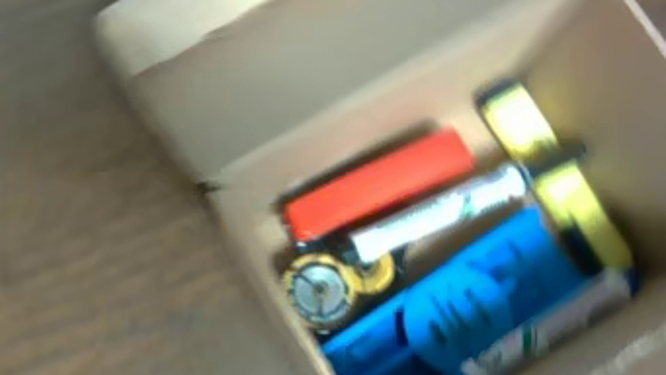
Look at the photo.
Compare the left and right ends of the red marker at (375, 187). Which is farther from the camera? Right
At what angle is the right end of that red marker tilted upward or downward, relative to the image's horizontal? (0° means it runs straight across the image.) Up by 24°
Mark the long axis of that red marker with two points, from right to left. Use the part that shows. (468, 144) and (288, 226)
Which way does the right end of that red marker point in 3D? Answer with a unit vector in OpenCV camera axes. (0.87, -0.38, 0.32)
